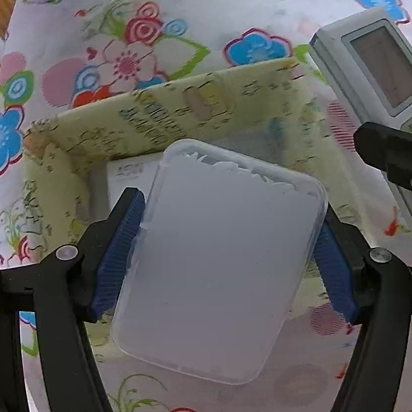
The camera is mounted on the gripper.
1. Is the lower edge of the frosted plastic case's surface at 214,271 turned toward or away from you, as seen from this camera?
away
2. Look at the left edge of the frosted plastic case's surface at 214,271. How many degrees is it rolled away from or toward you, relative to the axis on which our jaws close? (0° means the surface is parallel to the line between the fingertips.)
1 degree away
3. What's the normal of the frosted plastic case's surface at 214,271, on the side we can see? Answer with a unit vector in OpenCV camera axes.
(-0.05, 0.09, -0.99)
